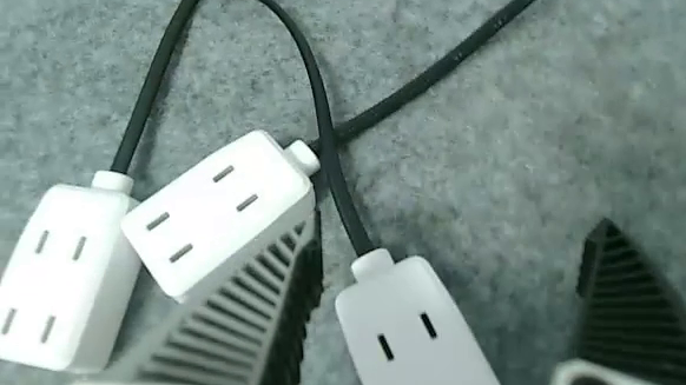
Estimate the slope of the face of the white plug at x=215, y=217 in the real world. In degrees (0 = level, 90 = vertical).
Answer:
6°
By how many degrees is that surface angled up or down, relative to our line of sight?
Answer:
19° up
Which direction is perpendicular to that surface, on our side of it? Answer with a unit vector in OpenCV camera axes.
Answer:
(-0.04, -0.35, -0.93)
